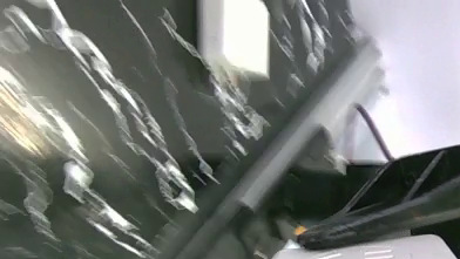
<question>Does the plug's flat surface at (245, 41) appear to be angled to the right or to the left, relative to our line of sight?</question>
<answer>Right.</answer>
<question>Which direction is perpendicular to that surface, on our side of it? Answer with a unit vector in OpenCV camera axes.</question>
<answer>x=0.73, y=0.01, z=-0.68</answer>
